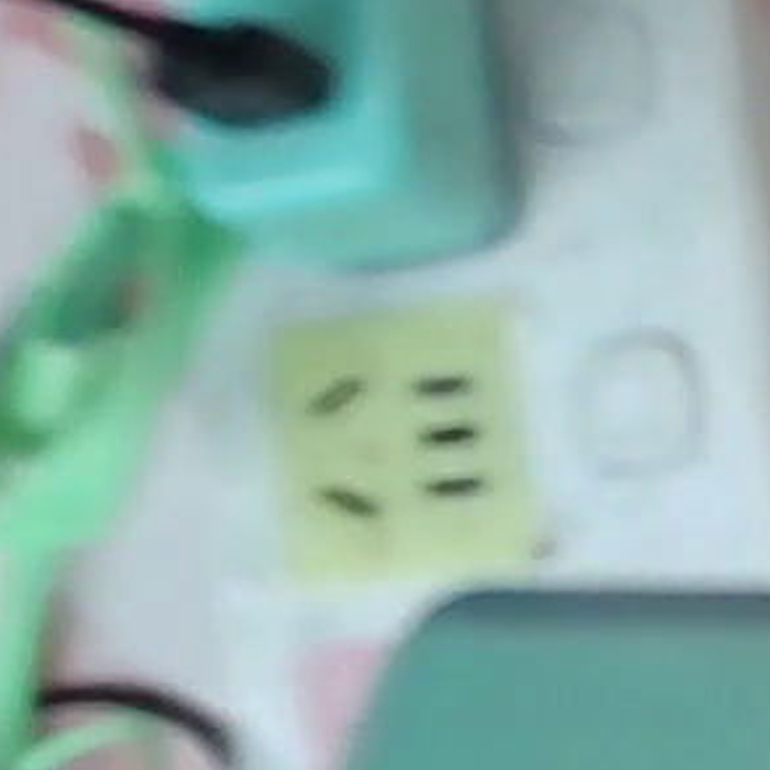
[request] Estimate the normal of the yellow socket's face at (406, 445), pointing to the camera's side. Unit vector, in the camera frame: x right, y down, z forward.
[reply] x=-0.35, y=-0.07, z=-0.93
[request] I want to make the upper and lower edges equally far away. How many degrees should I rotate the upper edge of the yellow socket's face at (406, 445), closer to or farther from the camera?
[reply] turn it closer to the camera by 2°
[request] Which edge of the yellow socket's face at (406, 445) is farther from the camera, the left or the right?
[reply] left
